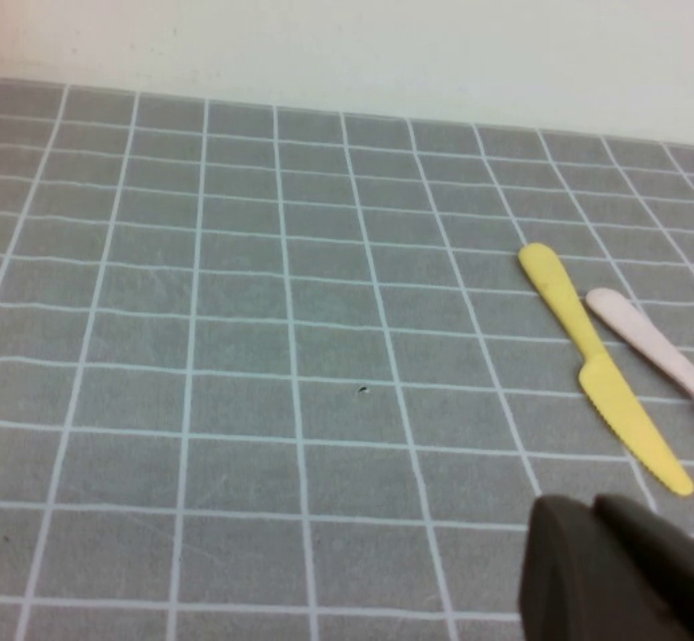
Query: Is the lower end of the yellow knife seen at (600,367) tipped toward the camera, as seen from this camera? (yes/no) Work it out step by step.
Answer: Ends: lower (674,501); upper (532,243)
Axis, upper to lower (right, down, forward): [0.22, 0.73, -0.65]
Result: yes
